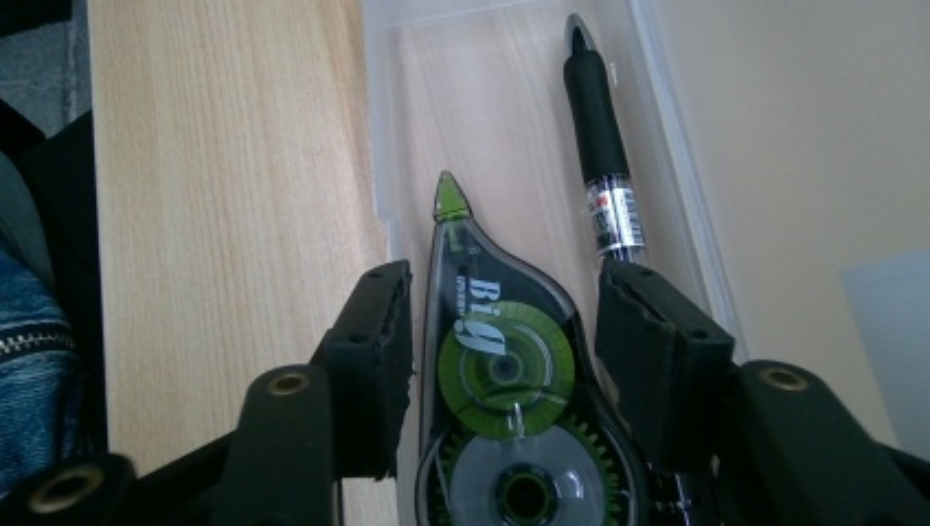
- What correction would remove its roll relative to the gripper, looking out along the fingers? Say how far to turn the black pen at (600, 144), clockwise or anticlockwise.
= turn it 8 degrees clockwise
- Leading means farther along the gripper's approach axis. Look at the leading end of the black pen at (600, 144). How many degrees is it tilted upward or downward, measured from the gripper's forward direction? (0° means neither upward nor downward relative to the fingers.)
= 58 degrees up
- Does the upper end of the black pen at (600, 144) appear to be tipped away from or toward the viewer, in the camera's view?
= away
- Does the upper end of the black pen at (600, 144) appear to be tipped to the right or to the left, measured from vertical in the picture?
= left
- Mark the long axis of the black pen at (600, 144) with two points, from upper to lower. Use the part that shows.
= (573, 14) and (626, 265)
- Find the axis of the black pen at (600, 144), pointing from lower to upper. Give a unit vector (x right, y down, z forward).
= [-0.12, -0.96, 0.23]
